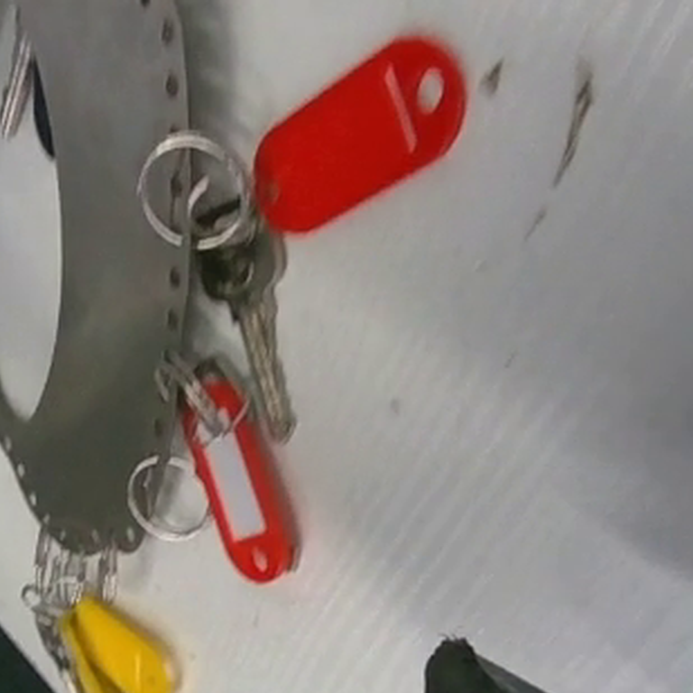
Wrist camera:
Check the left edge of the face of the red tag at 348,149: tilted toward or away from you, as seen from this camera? away from me
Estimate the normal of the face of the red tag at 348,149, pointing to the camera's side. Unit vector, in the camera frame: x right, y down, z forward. x=-0.58, y=0.21, z=-0.79
